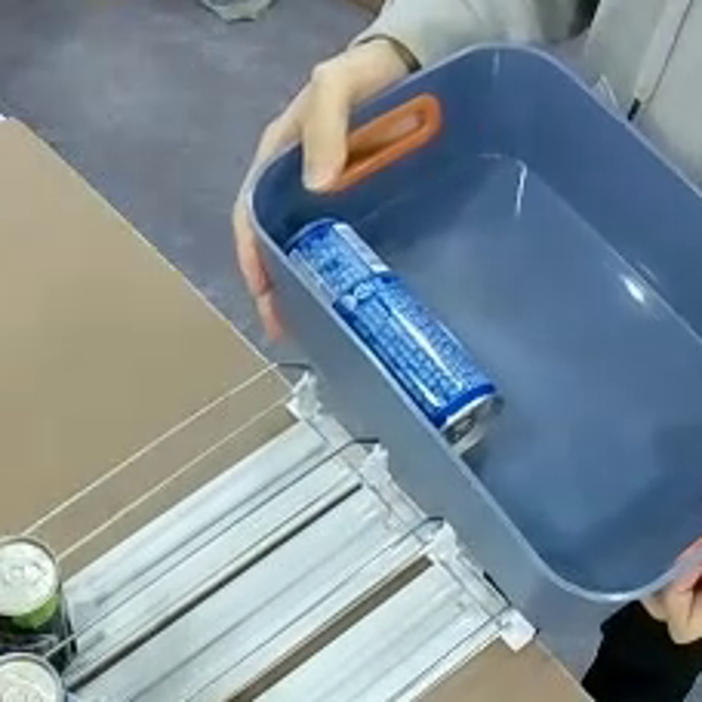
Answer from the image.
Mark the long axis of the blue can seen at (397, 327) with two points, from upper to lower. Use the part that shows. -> (306, 226) and (487, 429)
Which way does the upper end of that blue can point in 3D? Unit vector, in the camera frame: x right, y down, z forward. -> (-0.60, -0.69, 0.40)
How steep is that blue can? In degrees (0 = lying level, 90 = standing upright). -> 3 degrees.
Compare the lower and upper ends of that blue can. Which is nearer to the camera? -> Lower.
